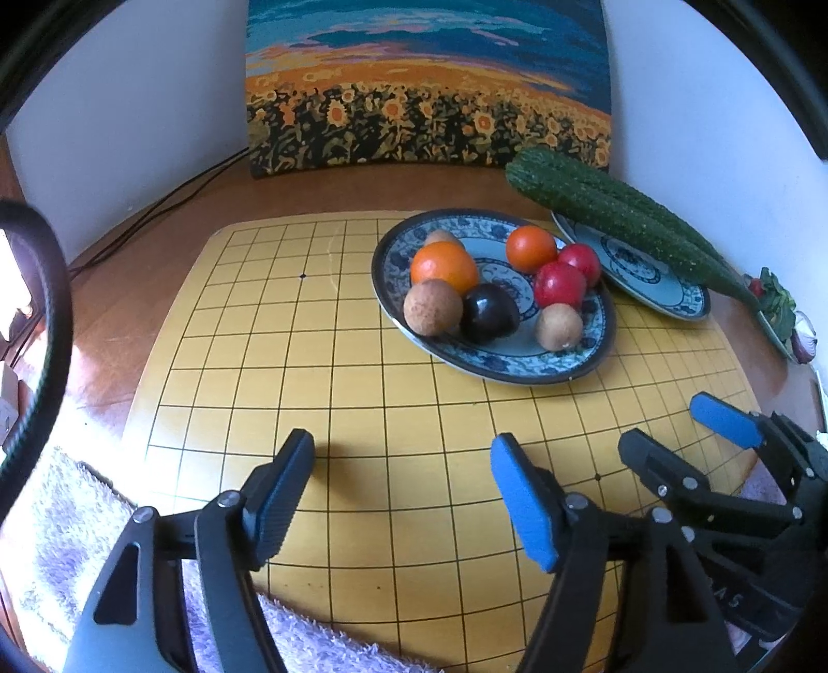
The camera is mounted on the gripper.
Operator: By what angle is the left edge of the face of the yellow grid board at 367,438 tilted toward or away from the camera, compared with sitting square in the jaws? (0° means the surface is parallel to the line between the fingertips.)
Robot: 2° toward
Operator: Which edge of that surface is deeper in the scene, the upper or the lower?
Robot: Upper
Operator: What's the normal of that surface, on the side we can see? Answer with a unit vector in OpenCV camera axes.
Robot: (0.08, -0.64, -0.77)
